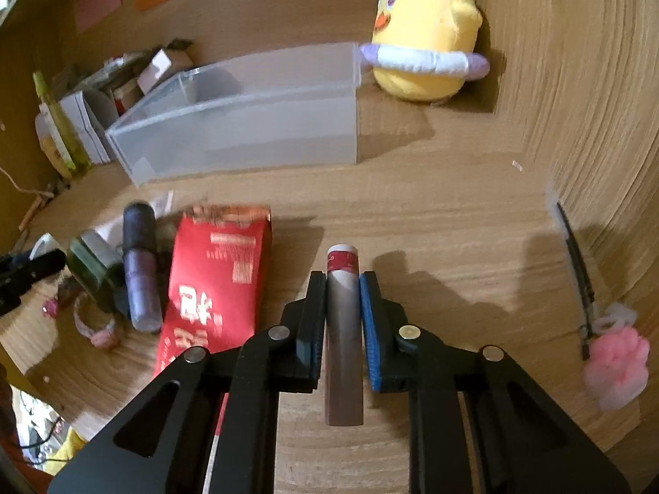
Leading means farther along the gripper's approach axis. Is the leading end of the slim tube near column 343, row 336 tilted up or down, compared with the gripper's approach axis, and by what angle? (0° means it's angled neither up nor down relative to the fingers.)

up by 37°

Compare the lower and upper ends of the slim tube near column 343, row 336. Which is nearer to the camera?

lower

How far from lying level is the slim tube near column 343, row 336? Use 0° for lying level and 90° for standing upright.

6°

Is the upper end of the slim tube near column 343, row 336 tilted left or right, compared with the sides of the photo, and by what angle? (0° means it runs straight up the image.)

left by 1°

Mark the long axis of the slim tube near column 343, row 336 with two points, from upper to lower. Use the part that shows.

column 341, row 244 and column 345, row 426

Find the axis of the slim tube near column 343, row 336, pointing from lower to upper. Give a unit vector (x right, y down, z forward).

[0.00, -0.86, 0.51]

